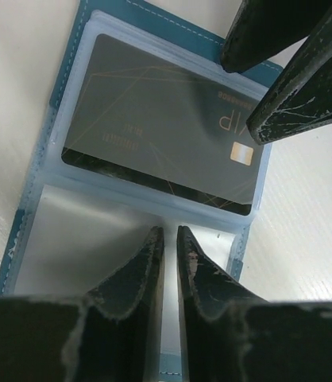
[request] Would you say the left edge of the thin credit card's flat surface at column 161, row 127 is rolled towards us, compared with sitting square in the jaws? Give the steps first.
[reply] Normal (right, down, forward): x=0.31, y=-0.02, z=-0.95
Line between the fingertips: x=1.00, y=-0.01, z=-0.02
Result: Yes.
